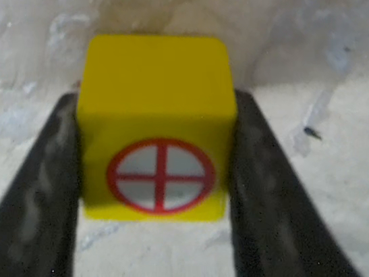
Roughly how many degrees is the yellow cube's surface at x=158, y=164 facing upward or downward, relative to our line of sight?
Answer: Downward by 46 degrees
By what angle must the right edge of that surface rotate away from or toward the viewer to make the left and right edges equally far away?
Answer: Turn it toward the viewer by 1 degree
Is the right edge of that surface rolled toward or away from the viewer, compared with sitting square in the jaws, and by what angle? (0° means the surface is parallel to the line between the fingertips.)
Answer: Toward the viewer by 1 degree
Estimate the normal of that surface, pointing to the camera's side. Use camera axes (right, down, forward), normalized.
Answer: x=0.05, y=0.69, z=-0.72
